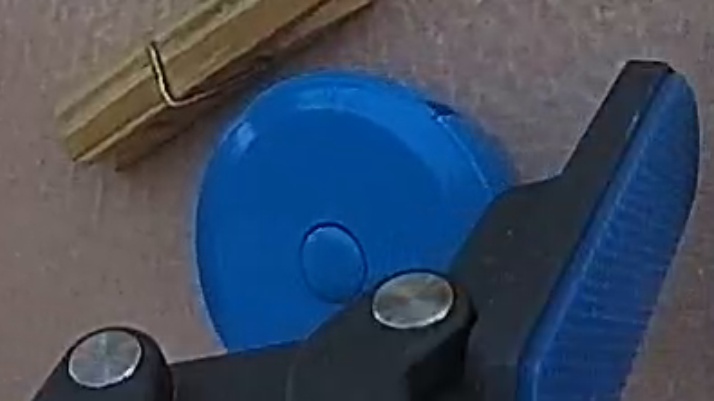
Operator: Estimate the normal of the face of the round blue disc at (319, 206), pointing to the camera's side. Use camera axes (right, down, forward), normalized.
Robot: x=-0.52, y=0.02, z=-0.85
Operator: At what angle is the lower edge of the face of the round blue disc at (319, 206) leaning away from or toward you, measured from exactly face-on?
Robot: away by 2 deg
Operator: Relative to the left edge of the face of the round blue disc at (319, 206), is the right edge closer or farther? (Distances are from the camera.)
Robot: closer
